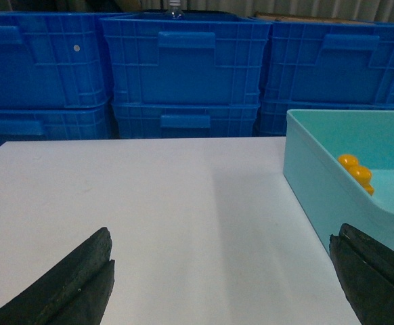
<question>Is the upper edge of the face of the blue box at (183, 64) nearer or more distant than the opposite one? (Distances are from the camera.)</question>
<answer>Nearer.</answer>
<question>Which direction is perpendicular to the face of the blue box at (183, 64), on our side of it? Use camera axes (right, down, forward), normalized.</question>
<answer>[0.03, 0.53, -0.85]</answer>
